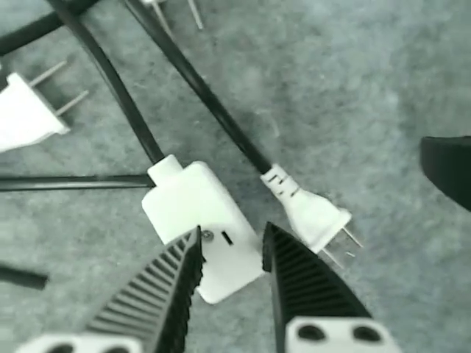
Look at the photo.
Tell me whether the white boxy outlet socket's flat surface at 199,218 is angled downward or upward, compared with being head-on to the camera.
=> Down.
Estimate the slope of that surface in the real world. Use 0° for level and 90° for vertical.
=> 13 deg.
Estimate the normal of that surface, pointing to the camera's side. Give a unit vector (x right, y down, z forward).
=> x=-0.04, y=0.09, z=-0.99
